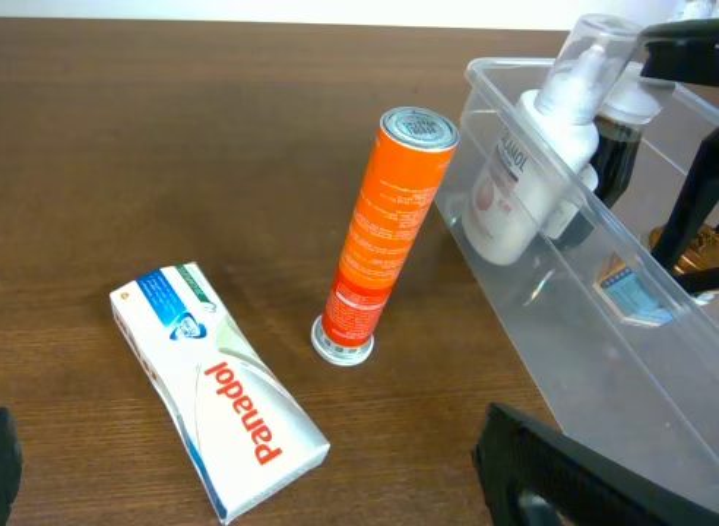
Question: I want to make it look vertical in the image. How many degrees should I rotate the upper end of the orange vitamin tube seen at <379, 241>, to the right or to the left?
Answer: Turn it 21 deg to the left

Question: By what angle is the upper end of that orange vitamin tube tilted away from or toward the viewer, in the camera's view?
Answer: 47 deg toward the viewer

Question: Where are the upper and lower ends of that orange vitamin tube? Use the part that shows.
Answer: <428, 110> and <333, 363>

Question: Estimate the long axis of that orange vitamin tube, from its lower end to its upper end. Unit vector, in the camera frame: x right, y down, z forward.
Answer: (0.22, -0.66, -0.72)

